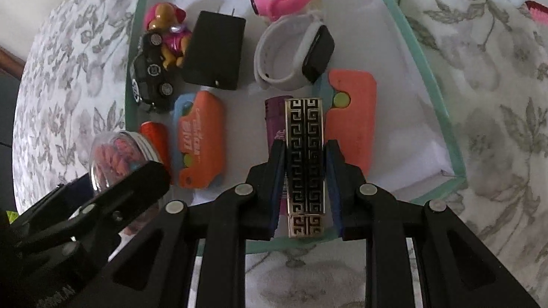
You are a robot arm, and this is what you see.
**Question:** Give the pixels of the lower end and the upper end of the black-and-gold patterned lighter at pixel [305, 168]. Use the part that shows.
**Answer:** [304, 237] and [305, 97]

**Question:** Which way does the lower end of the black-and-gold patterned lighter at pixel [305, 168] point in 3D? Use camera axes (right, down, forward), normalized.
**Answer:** (-0.01, 1.00, 0.10)

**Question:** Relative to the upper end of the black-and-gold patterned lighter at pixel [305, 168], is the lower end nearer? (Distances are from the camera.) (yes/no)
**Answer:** no

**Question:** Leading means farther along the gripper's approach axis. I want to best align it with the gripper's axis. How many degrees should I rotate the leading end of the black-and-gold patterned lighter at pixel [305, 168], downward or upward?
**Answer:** turn it downward by 64 degrees

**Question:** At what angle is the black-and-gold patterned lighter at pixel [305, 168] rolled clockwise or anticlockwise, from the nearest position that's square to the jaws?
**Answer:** 0 degrees

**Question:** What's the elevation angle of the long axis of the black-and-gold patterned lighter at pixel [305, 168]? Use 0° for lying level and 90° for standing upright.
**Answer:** 7 degrees

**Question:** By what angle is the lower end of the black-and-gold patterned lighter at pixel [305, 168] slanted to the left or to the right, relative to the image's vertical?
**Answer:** 0 degrees

